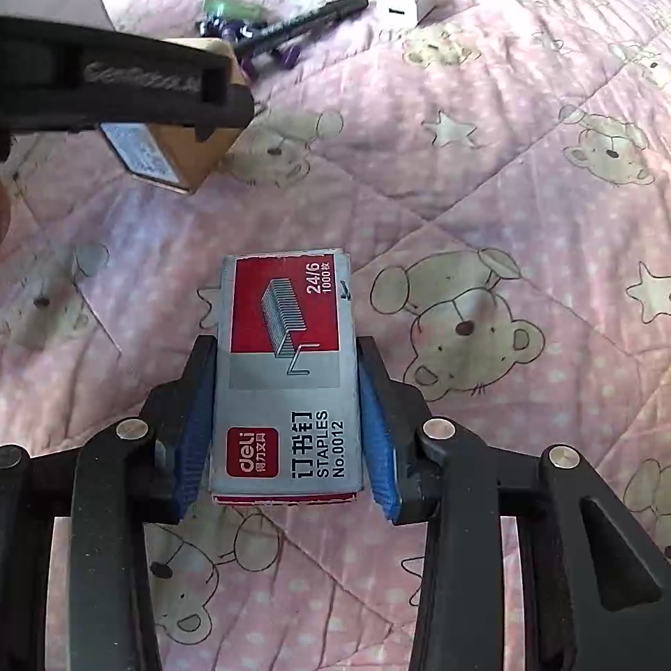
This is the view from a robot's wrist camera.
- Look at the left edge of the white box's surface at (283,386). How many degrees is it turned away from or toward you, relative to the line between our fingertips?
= Away by 6°.
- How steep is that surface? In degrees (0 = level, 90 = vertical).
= 4°.
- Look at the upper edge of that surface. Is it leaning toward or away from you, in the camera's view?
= Away.
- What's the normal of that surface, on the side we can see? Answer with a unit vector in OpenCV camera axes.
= (0.00, -0.37, -0.93)
